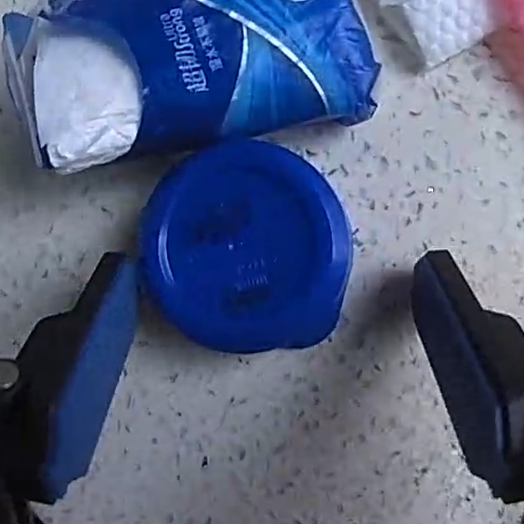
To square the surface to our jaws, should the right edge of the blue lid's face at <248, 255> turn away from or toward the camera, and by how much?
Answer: turn it away from the camera by 7°
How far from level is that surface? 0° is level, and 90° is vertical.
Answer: 2°
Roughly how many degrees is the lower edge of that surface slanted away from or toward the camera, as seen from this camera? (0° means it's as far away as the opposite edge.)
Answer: away by 2°
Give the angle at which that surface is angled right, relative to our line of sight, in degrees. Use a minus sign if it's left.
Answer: -10
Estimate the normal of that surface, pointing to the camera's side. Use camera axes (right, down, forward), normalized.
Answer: (-0.14, 0.04, -0.99)
